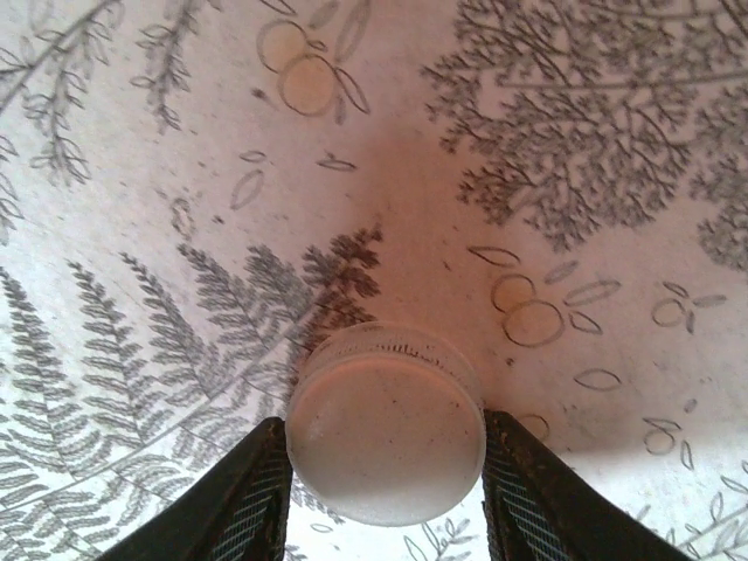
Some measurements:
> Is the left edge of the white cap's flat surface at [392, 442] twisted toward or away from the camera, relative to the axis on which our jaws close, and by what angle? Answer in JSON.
{"direction": "away", "degrees": 4}
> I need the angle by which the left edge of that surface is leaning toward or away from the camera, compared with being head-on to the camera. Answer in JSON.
{"direction": "away", "degrees": 3}
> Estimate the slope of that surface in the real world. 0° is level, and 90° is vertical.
7 deg
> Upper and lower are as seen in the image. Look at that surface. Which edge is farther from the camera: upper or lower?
lower
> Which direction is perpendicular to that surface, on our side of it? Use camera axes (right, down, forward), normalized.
x=-0.08, y=0.19, z=-0.98
